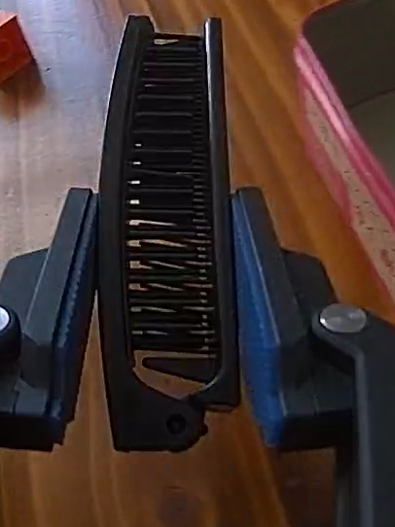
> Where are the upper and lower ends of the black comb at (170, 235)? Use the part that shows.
(167, 15) and (172, 451)
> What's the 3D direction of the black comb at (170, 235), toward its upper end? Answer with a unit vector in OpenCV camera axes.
[-0.03, -0.94, 0.33]
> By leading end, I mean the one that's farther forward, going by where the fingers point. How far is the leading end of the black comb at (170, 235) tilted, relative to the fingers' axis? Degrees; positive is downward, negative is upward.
-36
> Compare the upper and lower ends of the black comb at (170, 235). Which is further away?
The upper end.
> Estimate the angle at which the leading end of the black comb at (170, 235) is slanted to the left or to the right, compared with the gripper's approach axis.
0 degrees.
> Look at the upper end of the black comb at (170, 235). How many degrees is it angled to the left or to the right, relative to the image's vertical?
1 degree to the left.
